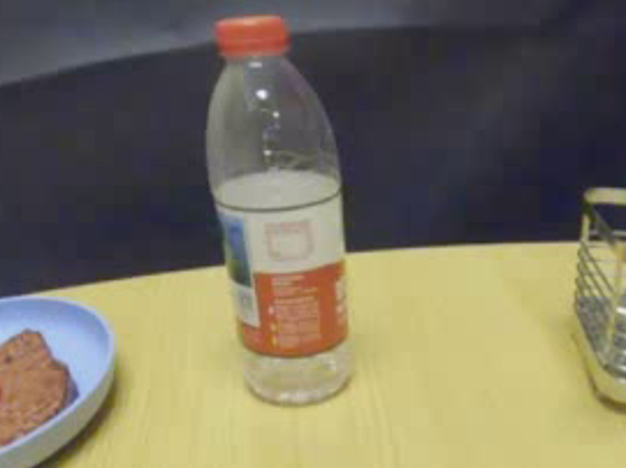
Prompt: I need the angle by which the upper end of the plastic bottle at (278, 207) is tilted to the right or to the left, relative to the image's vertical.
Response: 8° left

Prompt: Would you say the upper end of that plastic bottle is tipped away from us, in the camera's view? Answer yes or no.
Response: no

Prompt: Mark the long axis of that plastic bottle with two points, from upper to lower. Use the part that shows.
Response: (246, 17) and (300, 403)

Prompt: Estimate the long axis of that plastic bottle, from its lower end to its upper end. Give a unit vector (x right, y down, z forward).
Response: [-0.07, -0.96, -0.27]

